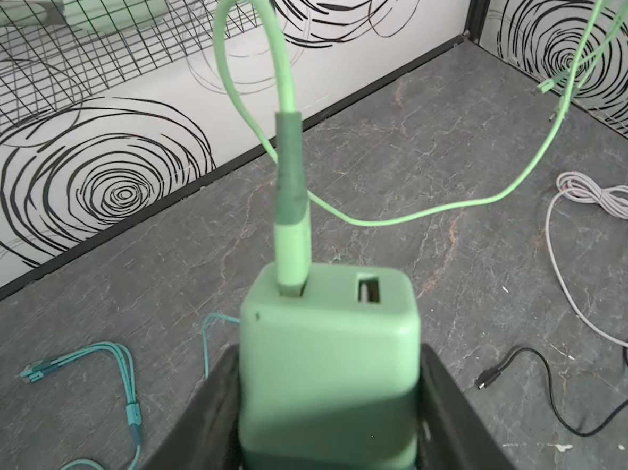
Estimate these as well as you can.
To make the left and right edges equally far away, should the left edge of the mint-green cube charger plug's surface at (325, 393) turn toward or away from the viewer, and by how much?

Turn it 7 deg toward the viewer.

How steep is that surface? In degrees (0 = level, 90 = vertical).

46 deg.

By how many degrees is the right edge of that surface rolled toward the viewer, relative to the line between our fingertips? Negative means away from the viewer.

6

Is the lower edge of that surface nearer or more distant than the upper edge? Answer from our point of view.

More distant.

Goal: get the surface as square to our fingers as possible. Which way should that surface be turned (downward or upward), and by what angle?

Turn it 20 deg down.

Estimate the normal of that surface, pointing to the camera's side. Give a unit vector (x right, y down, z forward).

(-0.13, 0.32, -0.94)

